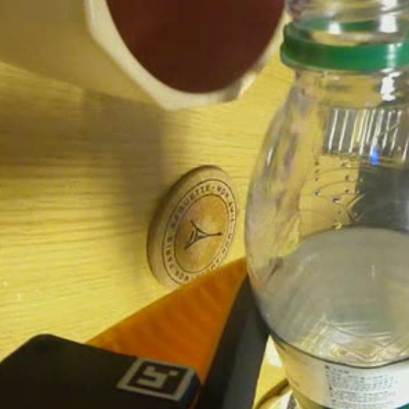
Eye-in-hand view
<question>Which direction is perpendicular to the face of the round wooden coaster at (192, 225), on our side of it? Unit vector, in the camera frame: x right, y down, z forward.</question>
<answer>x=0.78, y=0.15, z=-0.61</answer>
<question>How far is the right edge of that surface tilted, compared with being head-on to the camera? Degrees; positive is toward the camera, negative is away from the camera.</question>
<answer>-51</answer>
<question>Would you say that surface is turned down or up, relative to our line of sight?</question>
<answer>down</answer>
